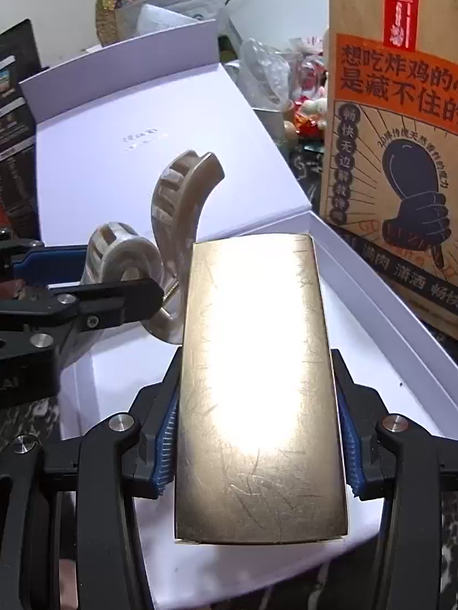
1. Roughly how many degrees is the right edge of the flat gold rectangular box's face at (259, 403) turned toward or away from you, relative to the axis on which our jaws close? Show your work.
Normal (right, down, forward): (-0.15, -0.52, -0.84)
Line between the fingertips: (1.00, 0.01, -0.08)
Result: 5 deg toward
